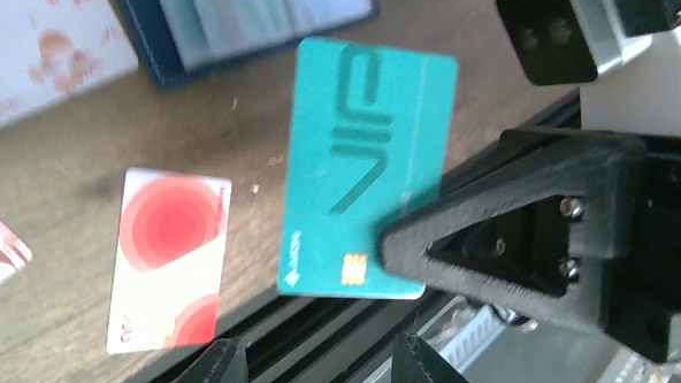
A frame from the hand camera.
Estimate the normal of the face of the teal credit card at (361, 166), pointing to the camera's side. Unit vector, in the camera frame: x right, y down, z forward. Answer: (0.19, 0.17, -0.97)
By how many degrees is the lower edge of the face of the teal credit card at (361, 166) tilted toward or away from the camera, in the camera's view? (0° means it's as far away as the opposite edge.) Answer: away by 7°
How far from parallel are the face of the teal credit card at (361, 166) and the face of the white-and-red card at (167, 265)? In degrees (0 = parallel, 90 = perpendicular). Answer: 31°
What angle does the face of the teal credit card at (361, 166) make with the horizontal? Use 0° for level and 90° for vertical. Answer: 31°
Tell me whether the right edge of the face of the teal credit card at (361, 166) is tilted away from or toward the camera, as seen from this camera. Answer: away
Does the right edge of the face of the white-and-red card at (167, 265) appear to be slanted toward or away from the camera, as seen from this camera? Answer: away
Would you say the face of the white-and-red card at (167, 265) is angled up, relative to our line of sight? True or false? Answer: false
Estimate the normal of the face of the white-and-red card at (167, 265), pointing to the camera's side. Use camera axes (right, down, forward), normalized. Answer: (0.67, 0.08, -0.74)
